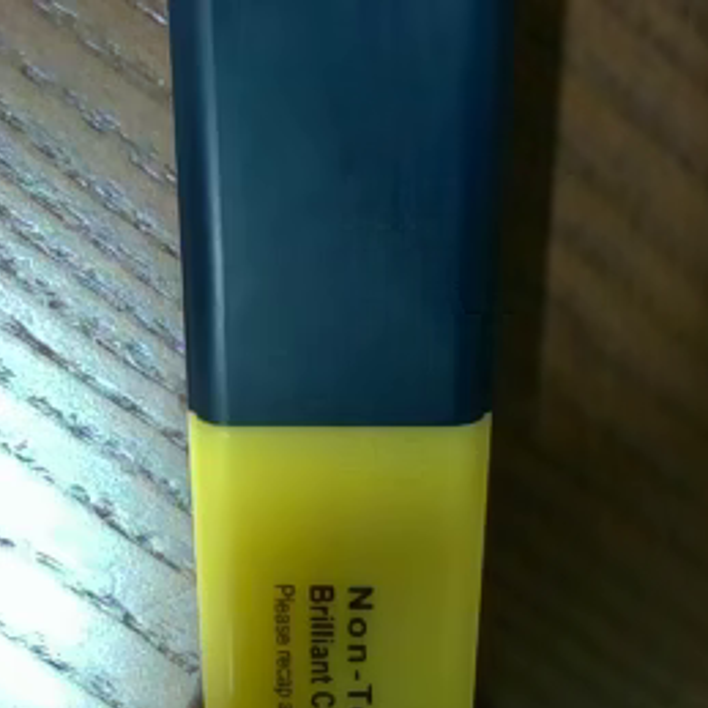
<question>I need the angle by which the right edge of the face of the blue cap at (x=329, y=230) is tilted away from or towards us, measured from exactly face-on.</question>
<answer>0 deg</answer>
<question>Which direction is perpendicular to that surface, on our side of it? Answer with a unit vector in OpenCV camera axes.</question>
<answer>(0.02, 0.16, -0.99)</answer>
